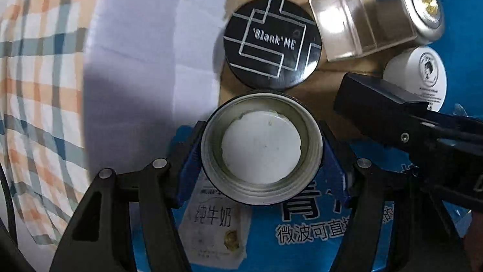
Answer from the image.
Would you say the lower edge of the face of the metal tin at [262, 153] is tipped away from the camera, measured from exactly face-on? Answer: yes
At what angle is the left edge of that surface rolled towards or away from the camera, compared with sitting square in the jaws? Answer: 3 degrees away from the camera
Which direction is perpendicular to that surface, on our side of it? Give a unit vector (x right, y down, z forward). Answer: x=-0.12, y=0.08, z=-0.99
